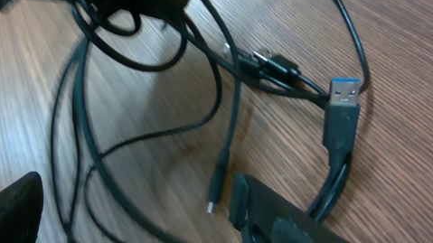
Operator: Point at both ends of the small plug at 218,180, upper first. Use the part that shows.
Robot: 226,149 and 209,213
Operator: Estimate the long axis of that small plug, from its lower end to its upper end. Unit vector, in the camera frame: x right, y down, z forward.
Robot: (0.27, -0.94, 0.21)
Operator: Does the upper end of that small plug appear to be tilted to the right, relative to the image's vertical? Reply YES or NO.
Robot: YES
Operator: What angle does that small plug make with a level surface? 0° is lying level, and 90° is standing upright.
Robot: 3°
